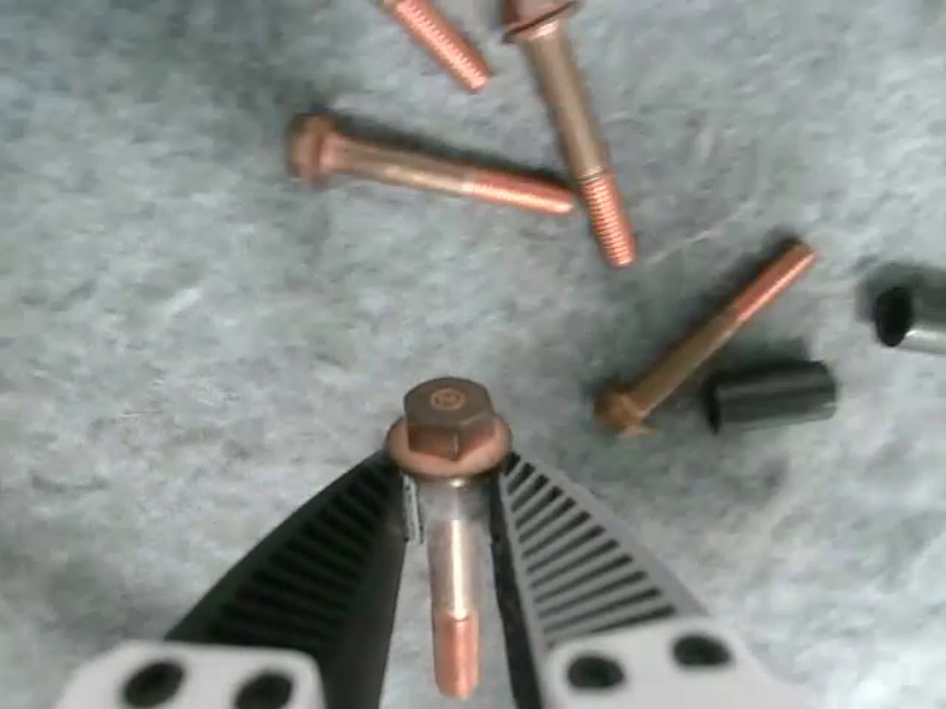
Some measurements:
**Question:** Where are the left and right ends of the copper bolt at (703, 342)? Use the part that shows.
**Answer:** (606, 427) and (811, 249)

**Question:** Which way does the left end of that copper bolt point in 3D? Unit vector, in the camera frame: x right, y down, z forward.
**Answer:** (-0.70, 0.68, 0.24)

